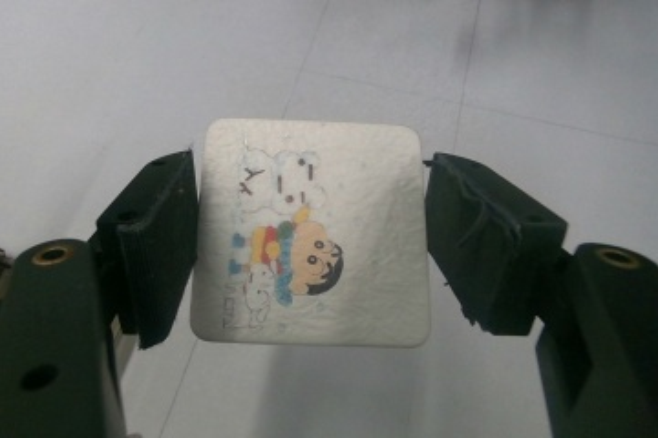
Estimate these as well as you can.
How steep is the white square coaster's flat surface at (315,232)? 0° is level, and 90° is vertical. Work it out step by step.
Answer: Normal (right, down, forward): (0.14, -0.21, -0.97)
Up: (0.07, -0.43, -0.90)
Result: 14 degrees
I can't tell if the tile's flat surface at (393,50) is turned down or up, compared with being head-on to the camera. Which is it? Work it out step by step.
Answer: Normal (right, down, forward): (0.07, -0.43, -0.90)
Result: up
